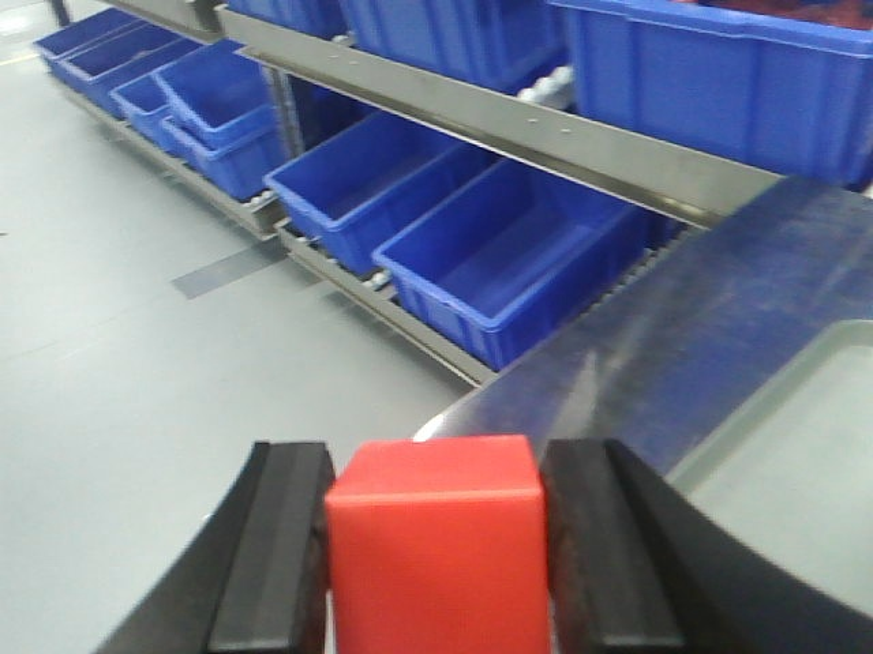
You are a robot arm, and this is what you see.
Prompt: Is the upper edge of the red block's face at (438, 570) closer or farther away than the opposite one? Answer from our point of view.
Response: Closer.

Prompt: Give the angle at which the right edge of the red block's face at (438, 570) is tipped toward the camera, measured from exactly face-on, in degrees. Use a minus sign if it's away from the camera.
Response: 1

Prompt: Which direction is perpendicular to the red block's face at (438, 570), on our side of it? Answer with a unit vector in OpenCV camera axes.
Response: [-0.02, 0.24, -0.97]

